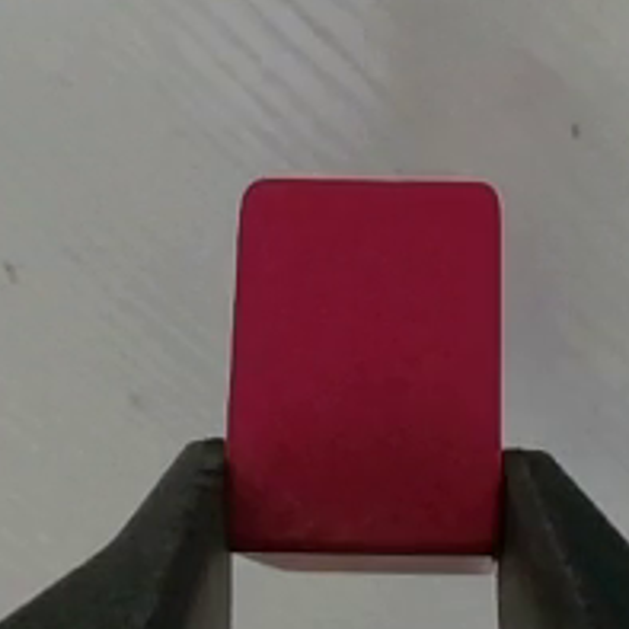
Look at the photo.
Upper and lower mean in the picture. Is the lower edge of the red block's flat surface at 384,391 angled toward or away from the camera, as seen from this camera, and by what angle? Toward the camera by 7 deg.
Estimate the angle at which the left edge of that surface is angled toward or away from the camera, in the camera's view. Away from the camera by 2 deg.
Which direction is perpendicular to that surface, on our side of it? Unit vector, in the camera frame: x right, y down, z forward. (-0.09, -0.19, -0.98)
